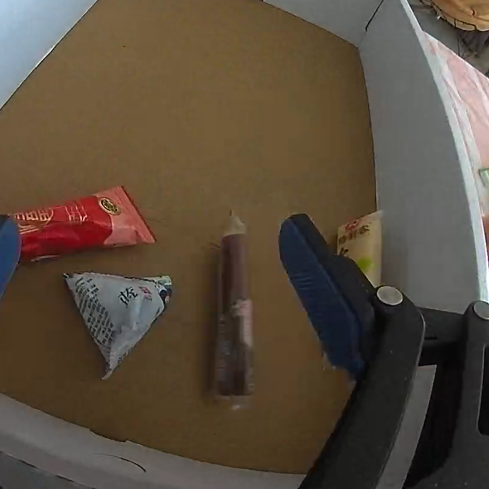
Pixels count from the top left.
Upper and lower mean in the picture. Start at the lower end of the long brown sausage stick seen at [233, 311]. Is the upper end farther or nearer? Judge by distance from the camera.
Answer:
Farther.
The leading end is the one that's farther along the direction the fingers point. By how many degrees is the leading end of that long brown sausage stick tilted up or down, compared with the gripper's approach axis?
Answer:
Up by 36°.
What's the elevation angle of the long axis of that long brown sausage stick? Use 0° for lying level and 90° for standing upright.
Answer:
2°.
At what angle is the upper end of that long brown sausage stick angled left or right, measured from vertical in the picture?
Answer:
0°.
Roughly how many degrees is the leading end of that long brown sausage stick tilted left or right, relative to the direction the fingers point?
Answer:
Right by 5°.
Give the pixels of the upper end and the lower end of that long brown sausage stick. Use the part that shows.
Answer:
[231, 214] and [231, 407]
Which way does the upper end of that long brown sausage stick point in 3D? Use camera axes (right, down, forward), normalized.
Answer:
[-0.06, -0.94, 0.32]
